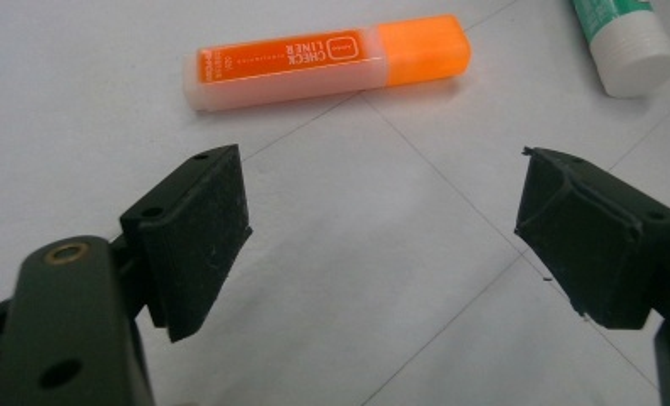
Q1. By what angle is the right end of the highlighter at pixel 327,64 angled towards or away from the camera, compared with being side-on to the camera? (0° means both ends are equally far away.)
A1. Away by 6 degrees.

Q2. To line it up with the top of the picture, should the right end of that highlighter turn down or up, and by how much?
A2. Turn it down by 9 degrees.

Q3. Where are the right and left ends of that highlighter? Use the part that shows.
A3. 469,42 and 183,87

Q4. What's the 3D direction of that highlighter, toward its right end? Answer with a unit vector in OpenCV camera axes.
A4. [0.98, -0.19, 0.05]

